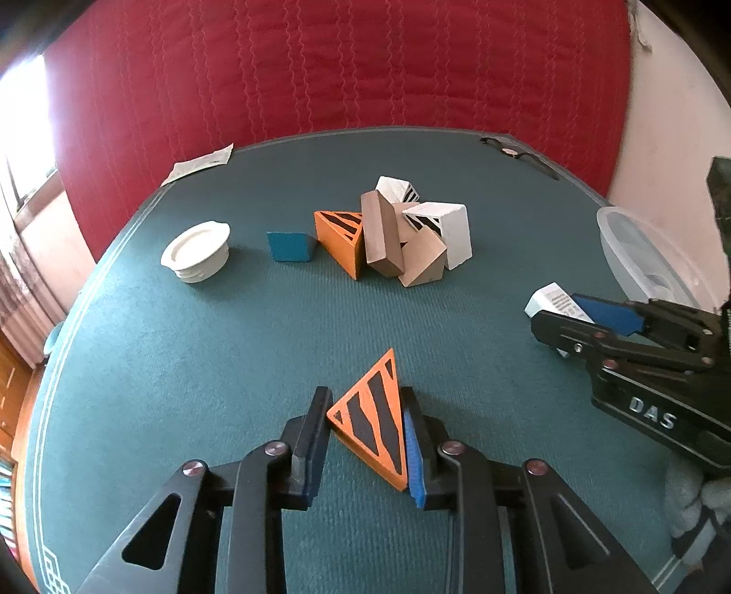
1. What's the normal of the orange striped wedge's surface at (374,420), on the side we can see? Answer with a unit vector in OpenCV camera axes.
(-0.03, -0.73, -0.68)
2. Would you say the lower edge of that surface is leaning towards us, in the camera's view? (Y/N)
Y
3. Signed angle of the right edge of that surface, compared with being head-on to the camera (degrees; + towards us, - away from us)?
1
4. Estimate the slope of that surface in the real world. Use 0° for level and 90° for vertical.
3 degrees
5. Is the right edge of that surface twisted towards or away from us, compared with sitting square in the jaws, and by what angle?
Towards by 3 degrees
